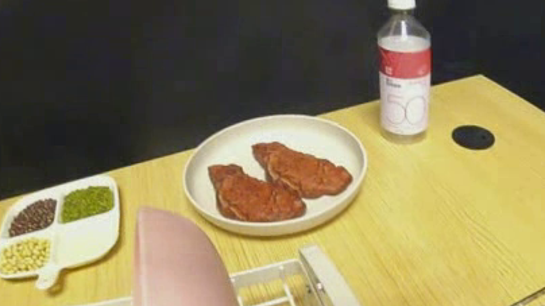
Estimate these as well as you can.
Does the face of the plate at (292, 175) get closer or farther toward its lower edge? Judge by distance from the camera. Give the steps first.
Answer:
Normal (right, down, forward): (-0.14, -0.76, -0.64)
Result: Closer.
